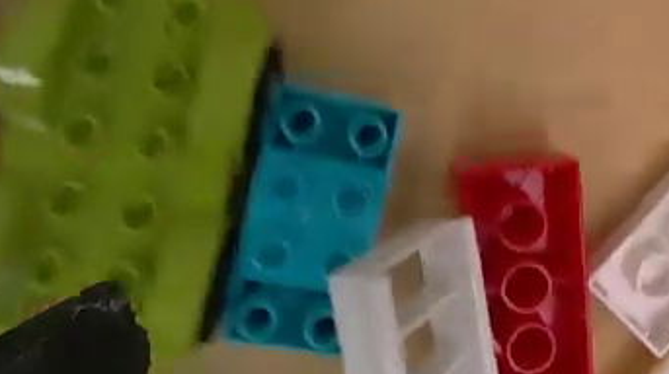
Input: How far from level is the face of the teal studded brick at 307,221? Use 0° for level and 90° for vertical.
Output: 2 degrees
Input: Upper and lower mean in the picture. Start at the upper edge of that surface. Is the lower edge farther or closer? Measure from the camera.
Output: farther
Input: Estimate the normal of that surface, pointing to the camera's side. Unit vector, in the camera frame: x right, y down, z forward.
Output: [0.01, 0.18, -0.98]
